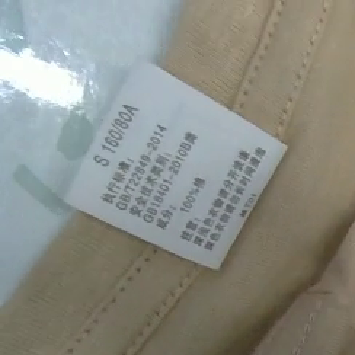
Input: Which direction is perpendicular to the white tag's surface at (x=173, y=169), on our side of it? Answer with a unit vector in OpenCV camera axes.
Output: x=0.06, y=0.00, z=-1.00
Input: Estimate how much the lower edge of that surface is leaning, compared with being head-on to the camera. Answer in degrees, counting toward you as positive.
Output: 0
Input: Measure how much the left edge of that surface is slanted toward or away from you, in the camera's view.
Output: 3 degrees toward
